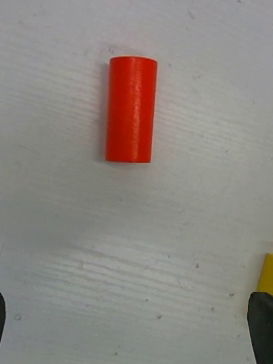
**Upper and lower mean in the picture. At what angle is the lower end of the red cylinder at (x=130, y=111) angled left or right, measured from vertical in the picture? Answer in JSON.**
{"direction": "left", "degrees": 4}

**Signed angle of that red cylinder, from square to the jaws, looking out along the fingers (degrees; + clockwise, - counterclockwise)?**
4

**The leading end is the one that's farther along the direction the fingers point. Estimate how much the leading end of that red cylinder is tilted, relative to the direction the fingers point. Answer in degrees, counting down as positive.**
-58

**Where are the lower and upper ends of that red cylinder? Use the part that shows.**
(x=127, y=162) and (x=134, y=56)

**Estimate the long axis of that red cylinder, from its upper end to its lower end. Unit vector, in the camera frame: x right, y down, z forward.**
(-0.07, 0.99, 0.11)

